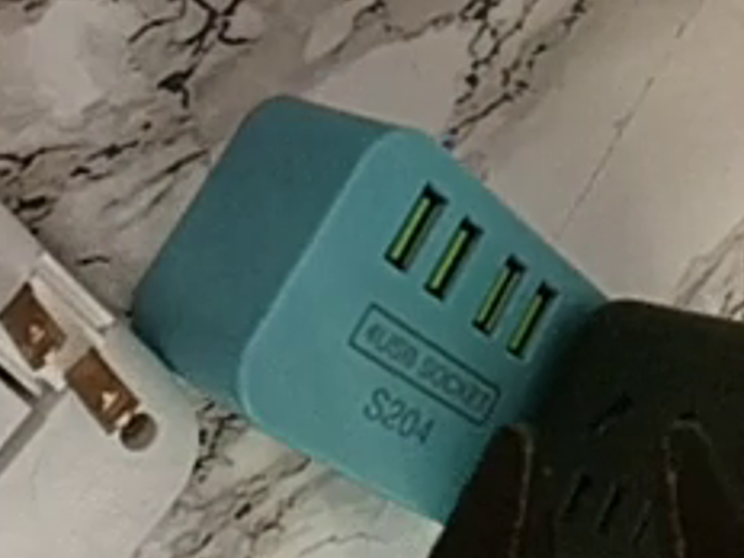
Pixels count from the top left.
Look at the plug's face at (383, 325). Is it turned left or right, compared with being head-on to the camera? Right.
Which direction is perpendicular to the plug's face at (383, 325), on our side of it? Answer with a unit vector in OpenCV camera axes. [0.59, 0.21, -0.78]
